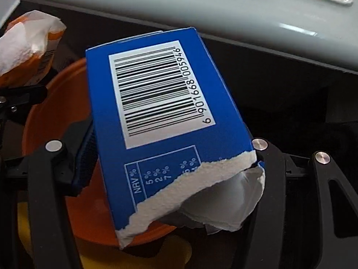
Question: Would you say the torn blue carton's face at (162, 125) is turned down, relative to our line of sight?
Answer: No

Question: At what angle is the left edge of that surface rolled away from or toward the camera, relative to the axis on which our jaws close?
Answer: Away by 4°

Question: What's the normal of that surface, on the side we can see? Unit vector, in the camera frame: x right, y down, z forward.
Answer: (0.01, -0.31, -0.95)

